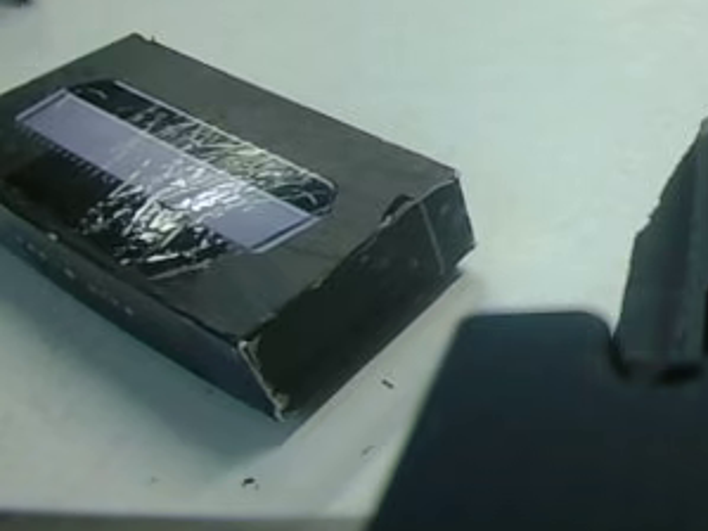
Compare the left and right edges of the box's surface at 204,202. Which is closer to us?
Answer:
the right edge
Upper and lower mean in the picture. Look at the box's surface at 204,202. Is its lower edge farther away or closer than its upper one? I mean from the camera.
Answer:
closer
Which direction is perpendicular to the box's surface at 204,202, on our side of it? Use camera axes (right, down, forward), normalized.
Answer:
[-0.27, -0.64, -0.72]
